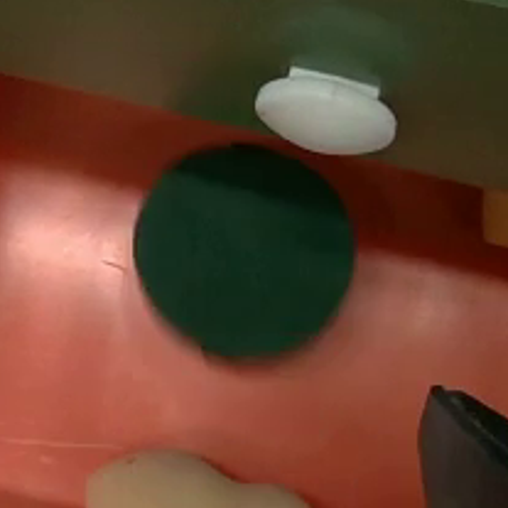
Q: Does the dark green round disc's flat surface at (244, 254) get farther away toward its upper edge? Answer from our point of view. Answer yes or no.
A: Yes.
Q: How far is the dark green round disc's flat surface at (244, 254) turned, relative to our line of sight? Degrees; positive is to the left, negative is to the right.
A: 4
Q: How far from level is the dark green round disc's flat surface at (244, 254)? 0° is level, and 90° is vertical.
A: 4°.
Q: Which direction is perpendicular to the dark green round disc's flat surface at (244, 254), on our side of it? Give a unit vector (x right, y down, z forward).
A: (-0.05, -0.18, -0.98)
